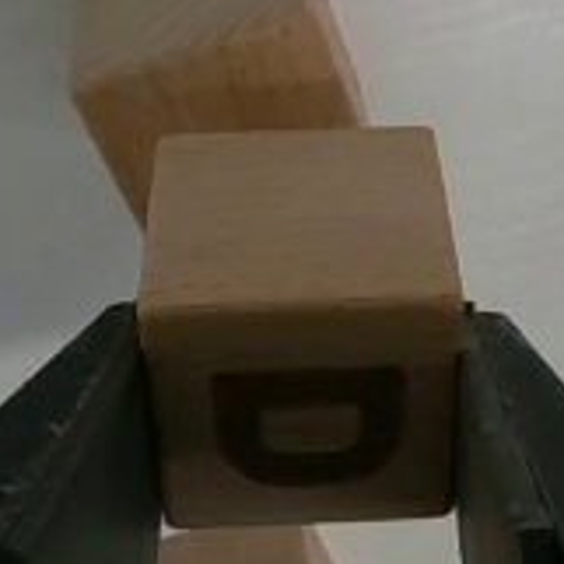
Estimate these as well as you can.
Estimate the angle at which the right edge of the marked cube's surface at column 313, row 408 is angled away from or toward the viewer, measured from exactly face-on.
Toward by 2°.
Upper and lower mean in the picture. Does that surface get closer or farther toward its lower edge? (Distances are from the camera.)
Farther.
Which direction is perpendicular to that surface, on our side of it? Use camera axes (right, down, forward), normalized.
[-0.05, 0.56, -0.83]
